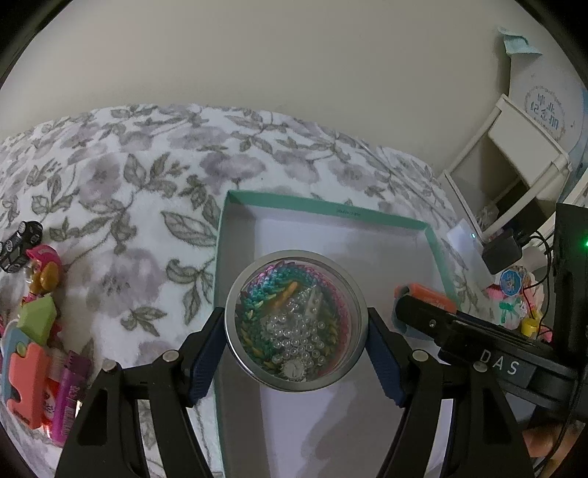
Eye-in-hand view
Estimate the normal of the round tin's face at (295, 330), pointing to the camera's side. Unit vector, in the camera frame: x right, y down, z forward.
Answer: [0.21, -0.50, -0.84]
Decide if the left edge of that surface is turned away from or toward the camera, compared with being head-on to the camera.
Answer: toward
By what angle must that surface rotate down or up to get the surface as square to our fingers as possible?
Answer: turn it 43 degrees down
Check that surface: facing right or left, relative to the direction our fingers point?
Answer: right
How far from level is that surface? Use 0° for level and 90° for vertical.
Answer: 6 degrees
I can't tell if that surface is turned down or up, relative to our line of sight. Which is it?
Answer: up
